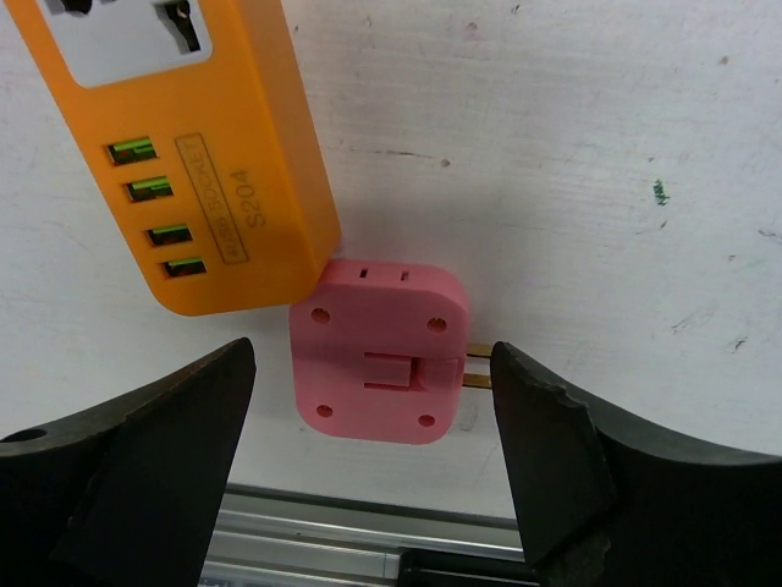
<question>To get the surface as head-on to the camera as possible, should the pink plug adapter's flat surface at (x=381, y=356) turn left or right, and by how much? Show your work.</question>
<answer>Normal (right, down, forward): x=-0.07, y=0.51, z=-0.86
Result: turn it right by 6 deg</answer>
